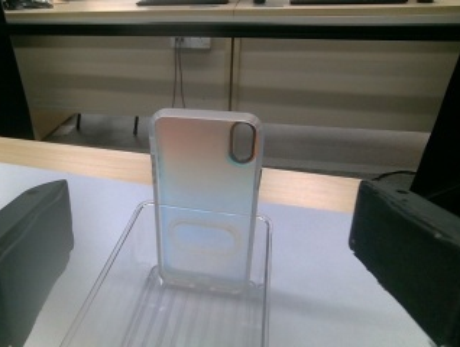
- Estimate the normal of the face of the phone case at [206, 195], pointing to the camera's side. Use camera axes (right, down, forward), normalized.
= x=-0.08, y=0.50, z=-0.86
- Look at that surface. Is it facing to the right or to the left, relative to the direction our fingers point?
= Left.
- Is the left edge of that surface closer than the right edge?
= No.
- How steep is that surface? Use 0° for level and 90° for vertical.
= 86 degrees.
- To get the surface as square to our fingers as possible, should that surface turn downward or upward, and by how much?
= Turn it up by 13 degrees.
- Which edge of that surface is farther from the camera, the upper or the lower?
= Lower.
